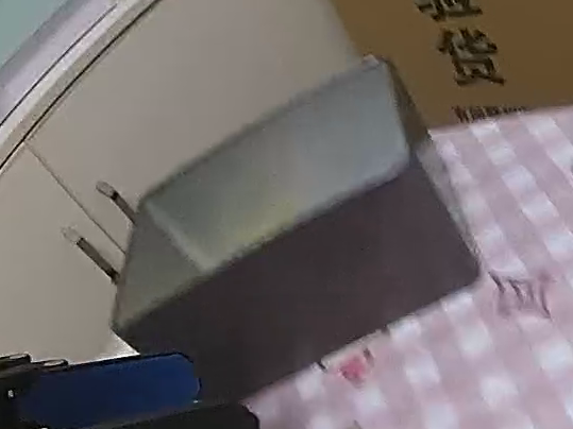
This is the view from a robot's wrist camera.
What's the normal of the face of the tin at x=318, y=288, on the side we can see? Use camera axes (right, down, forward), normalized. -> [0.02, 0.59, -0.81]
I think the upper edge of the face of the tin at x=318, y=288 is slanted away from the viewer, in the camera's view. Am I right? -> nope
